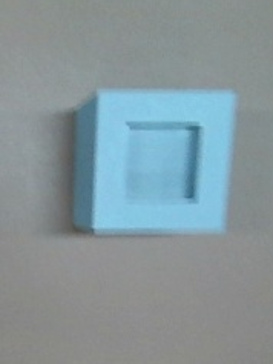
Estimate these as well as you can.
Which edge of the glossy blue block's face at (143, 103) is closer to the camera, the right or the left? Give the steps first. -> Normal (right, down, forward): (0.23, 0.07, -0.97)
Result: The left edge
